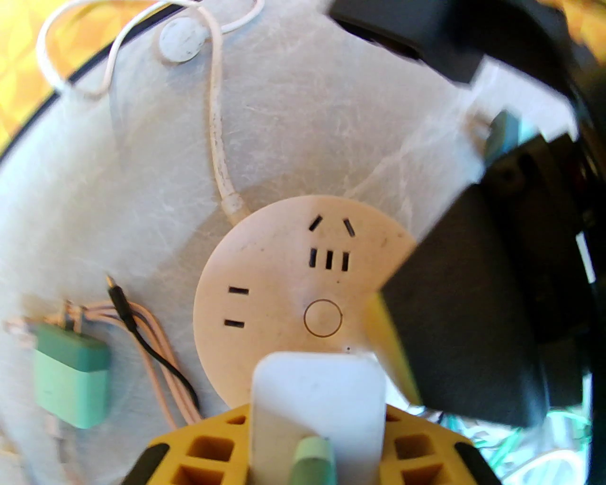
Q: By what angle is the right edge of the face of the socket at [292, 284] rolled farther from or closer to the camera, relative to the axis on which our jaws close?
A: 2 degrees closer to the camera
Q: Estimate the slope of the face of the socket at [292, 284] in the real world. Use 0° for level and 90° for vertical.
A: 3 degrees
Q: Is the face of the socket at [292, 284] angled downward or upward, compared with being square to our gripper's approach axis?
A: Upward
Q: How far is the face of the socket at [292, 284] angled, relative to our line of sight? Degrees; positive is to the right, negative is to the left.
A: -1
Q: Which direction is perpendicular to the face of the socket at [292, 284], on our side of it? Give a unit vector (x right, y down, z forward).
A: [0.01, -0.25, -0.97]
